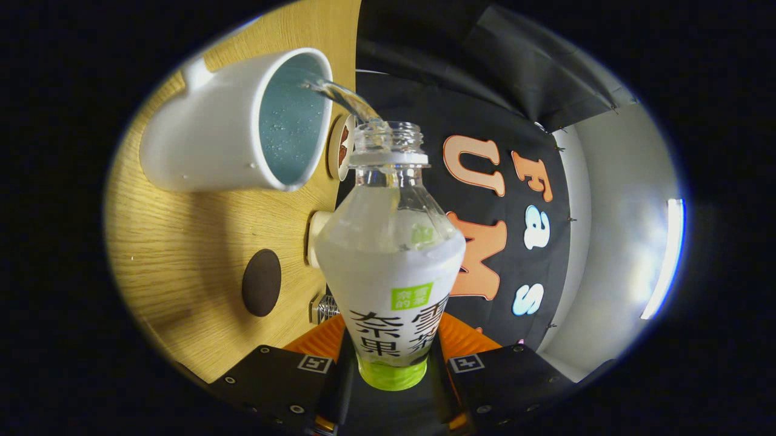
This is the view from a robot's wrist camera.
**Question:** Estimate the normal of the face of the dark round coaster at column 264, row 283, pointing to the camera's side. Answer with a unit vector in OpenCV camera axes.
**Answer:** x=1.00, y=0.09, z=0.00

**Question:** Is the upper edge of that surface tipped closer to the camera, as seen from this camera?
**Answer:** Yes.

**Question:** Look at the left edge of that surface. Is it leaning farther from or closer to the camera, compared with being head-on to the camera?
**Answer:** Closer to the camera.

